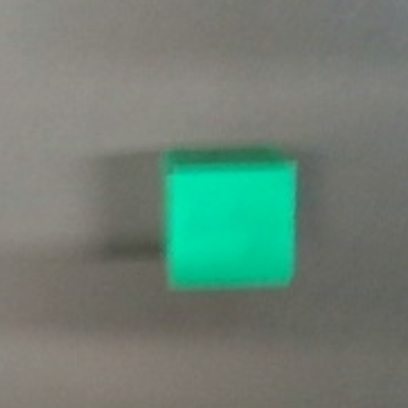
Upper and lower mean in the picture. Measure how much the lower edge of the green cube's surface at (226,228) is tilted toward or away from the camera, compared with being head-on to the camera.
Away from the camera by 16 degrees
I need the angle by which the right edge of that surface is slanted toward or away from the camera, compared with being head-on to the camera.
Away from the camera by 5 degrees
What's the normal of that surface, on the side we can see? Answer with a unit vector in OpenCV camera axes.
x=0.06, y=0.25, z=-0.97
